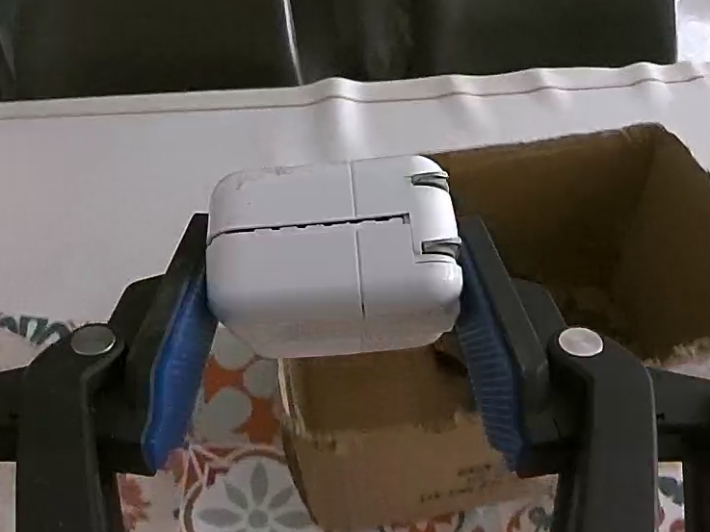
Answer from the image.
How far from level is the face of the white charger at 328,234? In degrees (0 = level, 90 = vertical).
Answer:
22 degrees
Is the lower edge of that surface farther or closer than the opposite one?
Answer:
closer
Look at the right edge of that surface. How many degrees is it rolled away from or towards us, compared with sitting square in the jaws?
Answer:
6 degrees towards
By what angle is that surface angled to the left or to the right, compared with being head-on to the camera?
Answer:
6 degrees left
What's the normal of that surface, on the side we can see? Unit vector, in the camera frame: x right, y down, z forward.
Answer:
(-0.06, -0.28, -0.96)
